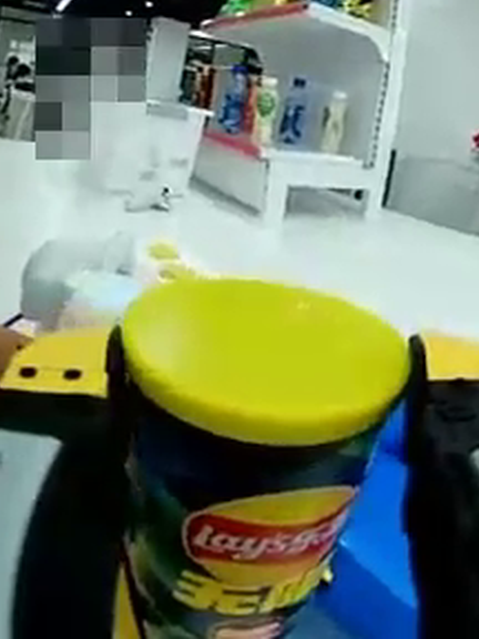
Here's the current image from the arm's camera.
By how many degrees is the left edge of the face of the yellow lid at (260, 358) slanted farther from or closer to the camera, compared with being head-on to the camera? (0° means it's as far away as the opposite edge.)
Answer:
8° closer
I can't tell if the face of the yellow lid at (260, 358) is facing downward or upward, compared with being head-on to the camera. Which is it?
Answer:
up
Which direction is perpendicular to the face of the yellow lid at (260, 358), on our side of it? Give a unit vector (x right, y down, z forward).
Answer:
(0.07, -0.84, -0.54)
